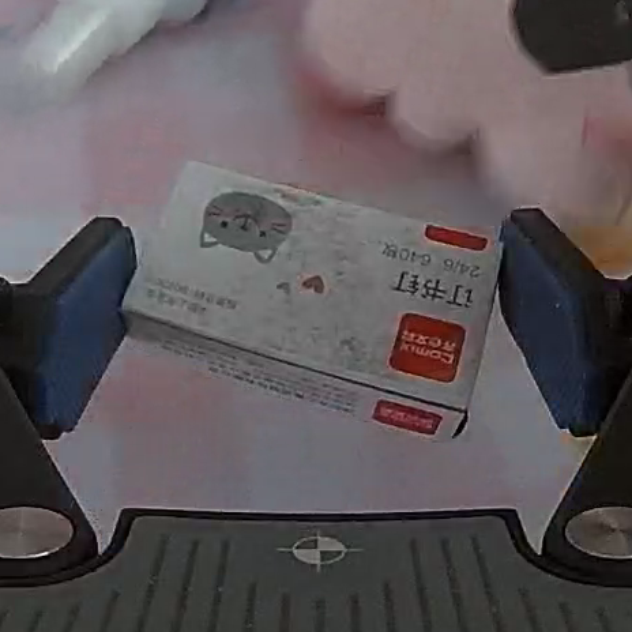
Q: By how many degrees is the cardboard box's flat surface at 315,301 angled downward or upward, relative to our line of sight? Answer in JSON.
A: {"direction": "up", "degrees": 30}
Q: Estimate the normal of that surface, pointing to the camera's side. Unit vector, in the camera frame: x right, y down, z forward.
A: (0.02, -0.49, -0.87)
